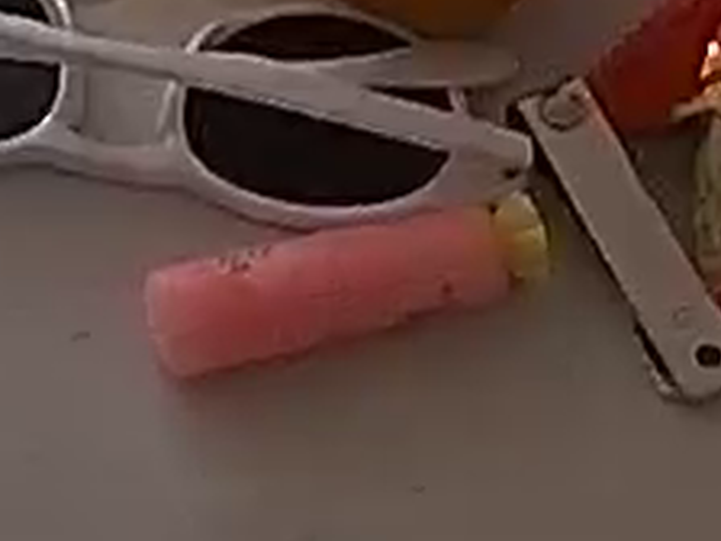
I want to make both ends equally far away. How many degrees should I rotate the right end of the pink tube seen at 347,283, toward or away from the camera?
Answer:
turn it 17° toward the camera
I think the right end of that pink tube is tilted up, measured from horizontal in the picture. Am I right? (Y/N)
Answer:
Y
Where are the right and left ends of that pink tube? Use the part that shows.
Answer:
545,231 and 147,331
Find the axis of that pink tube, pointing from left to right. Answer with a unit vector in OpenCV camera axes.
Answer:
[0.92, -0.24, 0.30]
